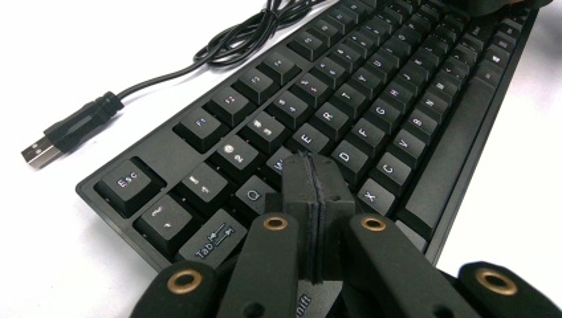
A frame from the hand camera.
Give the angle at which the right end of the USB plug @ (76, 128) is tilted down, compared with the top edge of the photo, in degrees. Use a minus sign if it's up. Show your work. Ends: right (118, 98); left (28, 162)
Result: -36
